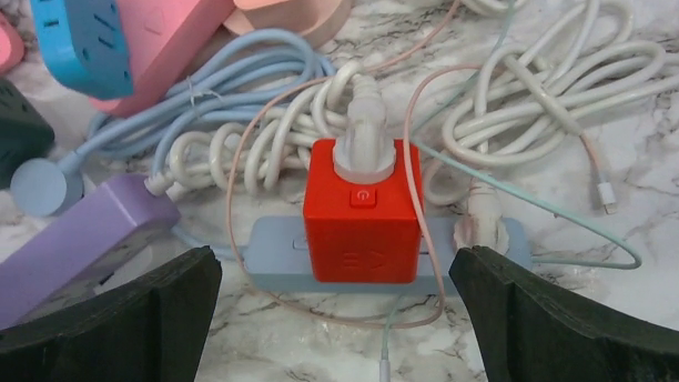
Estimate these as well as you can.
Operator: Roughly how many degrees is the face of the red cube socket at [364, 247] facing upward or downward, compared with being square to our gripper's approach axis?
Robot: 0 degrees.
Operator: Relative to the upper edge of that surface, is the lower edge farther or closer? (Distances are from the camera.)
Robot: Farther.
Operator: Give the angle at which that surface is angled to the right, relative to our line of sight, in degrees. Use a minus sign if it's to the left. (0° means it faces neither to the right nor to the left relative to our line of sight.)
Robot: -5
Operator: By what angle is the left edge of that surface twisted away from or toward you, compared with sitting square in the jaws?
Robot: Away from me by 4 degrees.
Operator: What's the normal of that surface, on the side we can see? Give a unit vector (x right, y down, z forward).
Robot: (-0.08, 0.75, -0.66)
